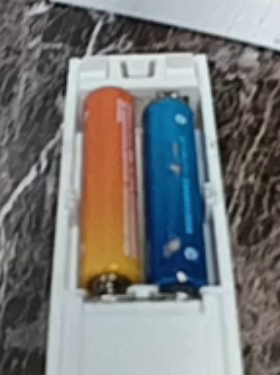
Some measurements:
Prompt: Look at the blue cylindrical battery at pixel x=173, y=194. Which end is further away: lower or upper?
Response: the upper end

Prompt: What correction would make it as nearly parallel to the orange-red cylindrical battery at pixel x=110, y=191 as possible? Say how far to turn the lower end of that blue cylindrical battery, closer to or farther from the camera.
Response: 0 degrees

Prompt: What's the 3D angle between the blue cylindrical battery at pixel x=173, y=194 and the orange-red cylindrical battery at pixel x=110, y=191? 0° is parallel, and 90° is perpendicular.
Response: 1 degree

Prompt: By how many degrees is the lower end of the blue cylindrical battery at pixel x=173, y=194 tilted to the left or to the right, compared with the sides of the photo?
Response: to the right by 2 degrees

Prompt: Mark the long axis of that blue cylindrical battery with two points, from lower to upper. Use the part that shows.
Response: x=176, y=292 and x=169, y=97

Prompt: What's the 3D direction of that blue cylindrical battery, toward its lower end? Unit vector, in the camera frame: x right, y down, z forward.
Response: x=0.00, y=0.76, z=-0.64

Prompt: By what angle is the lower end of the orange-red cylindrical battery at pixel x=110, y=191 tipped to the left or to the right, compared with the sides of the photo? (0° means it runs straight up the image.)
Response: to the left by 1 degree

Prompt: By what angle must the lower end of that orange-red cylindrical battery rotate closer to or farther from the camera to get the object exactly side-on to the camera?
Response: turn it farther from the camera by 41 degrees

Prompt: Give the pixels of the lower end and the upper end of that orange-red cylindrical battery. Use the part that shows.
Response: x=108, y=293 and x=112, y=89

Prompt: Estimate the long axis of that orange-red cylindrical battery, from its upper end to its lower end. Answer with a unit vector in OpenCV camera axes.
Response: x=0.02, y=0.77, z=-0.64

